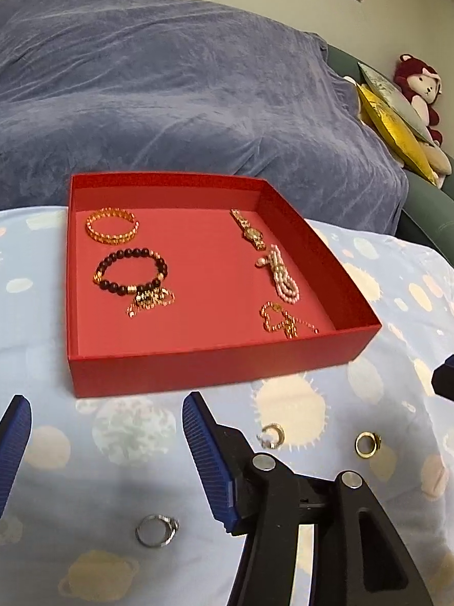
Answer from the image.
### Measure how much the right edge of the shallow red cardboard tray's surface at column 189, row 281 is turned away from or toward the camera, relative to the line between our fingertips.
1° toward the camera

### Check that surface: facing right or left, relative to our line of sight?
Right

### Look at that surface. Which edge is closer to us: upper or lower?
The lower edge

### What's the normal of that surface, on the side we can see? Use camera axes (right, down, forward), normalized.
x=0.27, y=-0.67, z=-0.69

